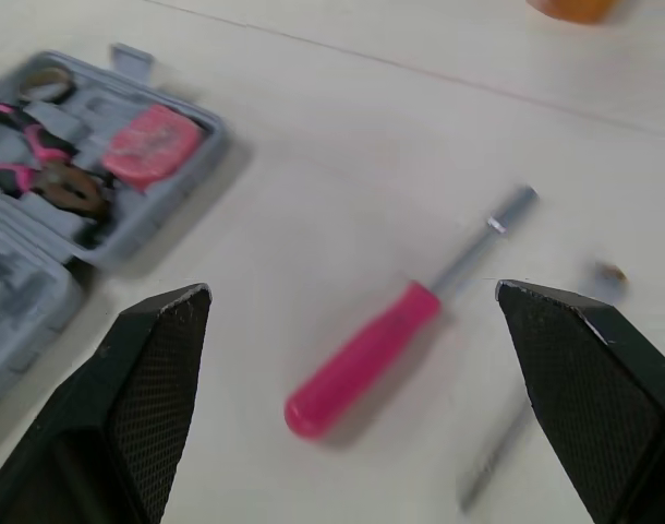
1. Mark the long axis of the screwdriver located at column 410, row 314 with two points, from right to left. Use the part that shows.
column 535, row 191 and column 291, row 429
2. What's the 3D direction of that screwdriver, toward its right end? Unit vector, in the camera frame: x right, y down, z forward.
x=0.70, y=-0.56, z=0.45
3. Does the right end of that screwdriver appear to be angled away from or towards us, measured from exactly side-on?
away from us
